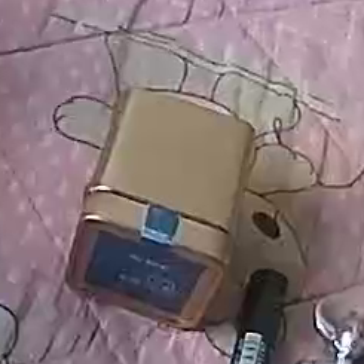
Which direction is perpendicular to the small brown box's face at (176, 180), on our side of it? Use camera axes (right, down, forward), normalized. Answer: (0.21, -0.54, -0.82)
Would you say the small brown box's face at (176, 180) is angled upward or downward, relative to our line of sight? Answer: Up
